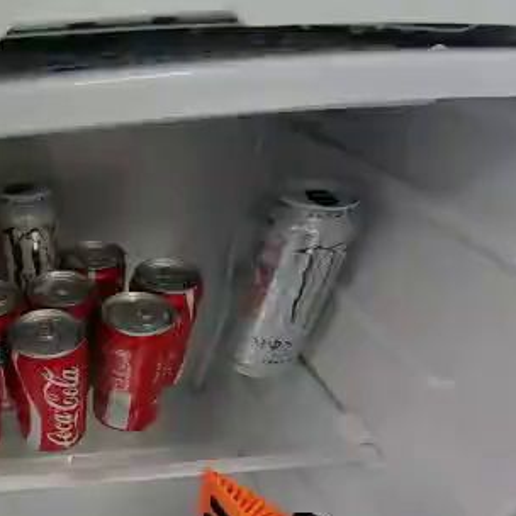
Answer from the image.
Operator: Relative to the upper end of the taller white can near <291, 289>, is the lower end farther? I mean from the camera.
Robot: yes
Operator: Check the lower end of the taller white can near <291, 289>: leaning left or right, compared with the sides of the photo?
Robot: left
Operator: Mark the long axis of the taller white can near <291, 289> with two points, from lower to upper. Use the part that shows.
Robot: <254, 378> and <333, 184>
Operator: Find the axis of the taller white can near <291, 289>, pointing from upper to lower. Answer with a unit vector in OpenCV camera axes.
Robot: (-0.22, 0.90, 0.38)
